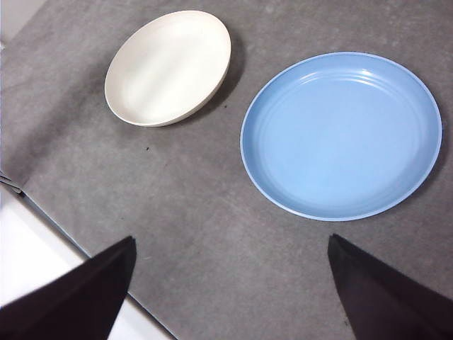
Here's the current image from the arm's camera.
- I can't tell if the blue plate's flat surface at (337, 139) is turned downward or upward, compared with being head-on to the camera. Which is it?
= Up.
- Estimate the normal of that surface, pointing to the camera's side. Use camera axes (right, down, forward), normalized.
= x=-0.32, y=-0.36, z=-0.87
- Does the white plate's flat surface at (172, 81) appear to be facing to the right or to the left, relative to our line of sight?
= Left.
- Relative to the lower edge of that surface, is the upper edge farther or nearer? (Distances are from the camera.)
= Farther.
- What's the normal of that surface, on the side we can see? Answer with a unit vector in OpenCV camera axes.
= x=-0.36, y=-0.39, z=-0.85
